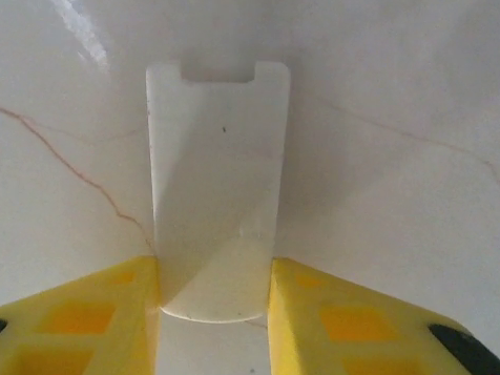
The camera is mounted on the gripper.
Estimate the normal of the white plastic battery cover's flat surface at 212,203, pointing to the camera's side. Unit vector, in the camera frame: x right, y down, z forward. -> x=0.09, y=0.48, z=-0.88
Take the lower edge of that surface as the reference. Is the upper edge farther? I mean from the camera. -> nope
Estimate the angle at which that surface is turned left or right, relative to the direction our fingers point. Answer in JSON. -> {"direction": "right", "degrees": 1}
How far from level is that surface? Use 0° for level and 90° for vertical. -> 4 degrees
